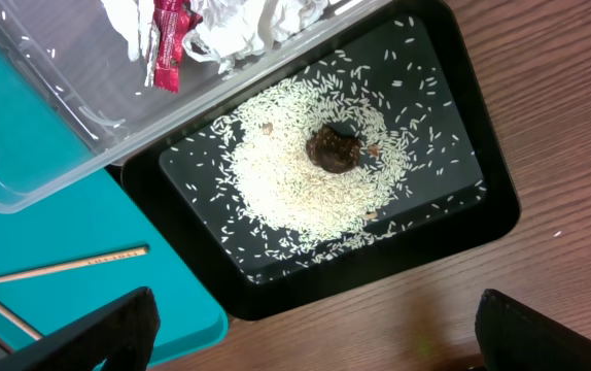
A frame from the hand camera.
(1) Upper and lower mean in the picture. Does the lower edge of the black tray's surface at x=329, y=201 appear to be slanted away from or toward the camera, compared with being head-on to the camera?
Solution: Away from the camera.
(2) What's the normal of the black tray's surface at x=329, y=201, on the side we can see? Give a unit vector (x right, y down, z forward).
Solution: [-0.15, 0.45, -0.88]
